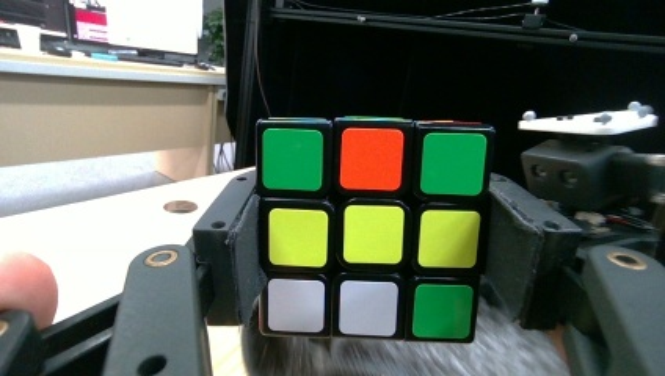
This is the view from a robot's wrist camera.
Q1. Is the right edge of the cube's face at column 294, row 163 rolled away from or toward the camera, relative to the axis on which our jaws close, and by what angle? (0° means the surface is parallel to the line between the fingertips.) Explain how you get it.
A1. Normal (right, down, forward): [-0.05, 0.17, -0.98]
Line between the fingertips: [1.00, 0.00, 0.00]
Result: 3° toward the camera

